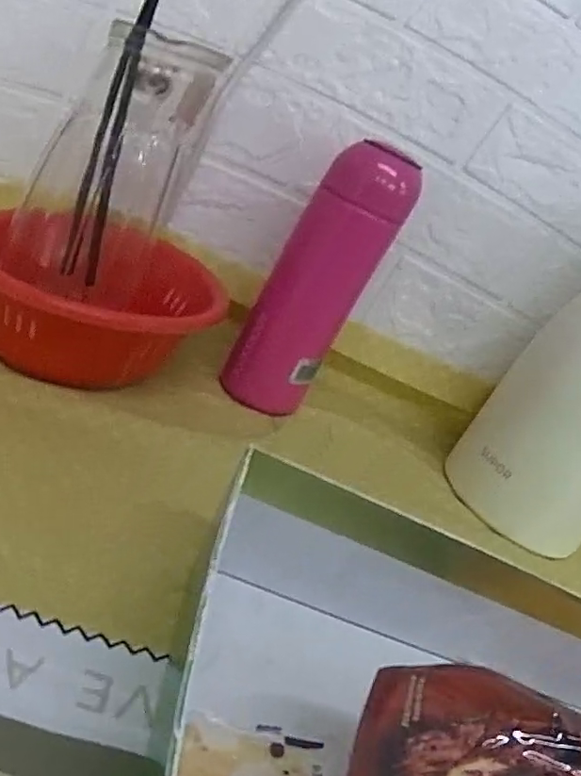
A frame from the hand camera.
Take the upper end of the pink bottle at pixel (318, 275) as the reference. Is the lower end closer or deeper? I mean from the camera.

Deeper.

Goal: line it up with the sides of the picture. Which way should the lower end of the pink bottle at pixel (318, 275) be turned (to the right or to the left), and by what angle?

Turn it right by 28°.

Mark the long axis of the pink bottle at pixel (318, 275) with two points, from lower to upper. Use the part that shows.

(252, 407) and (392, 148)

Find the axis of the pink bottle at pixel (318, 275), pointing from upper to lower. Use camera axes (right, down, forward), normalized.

(-0.41, 0.84, 0.35)

